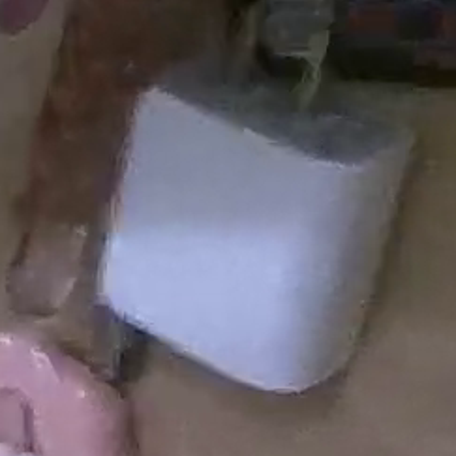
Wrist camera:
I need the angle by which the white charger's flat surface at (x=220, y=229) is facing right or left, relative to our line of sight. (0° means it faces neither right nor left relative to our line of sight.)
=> 34 deg left
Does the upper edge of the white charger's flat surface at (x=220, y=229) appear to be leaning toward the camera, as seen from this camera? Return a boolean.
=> true
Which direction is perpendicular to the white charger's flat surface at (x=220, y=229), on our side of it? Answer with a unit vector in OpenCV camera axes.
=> x=-0.53, y=0.29, z=-0.80
